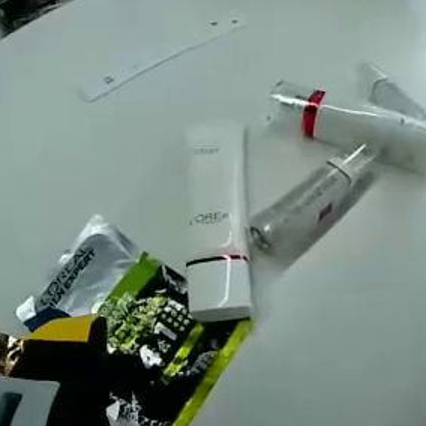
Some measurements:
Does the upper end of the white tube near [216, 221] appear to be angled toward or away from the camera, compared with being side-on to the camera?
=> away
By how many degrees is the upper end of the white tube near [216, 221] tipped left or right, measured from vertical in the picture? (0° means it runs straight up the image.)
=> 1 deg left
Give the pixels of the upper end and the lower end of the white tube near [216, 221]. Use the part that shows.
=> [217, 123] and [221, 319]
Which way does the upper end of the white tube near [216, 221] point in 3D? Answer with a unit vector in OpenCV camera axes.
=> [0.00, -0.76, 0.65]
